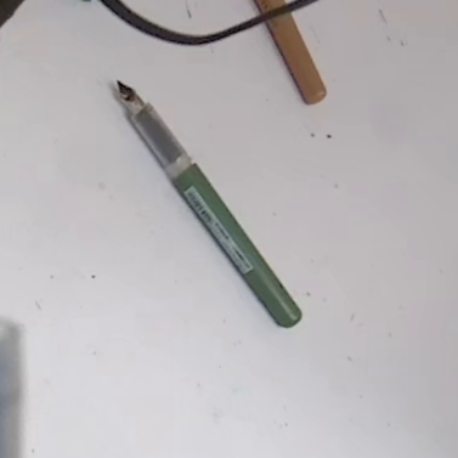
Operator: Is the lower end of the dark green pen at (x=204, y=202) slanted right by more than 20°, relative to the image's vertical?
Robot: yes
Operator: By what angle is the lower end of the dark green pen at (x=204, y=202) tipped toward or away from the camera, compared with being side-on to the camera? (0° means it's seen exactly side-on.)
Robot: 1° away
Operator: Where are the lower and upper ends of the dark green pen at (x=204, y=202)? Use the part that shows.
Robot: (x=293, y=325) and (x=117, y=82)
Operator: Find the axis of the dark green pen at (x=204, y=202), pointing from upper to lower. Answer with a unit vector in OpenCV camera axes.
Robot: x=0.60, y=0.80, z=0.05
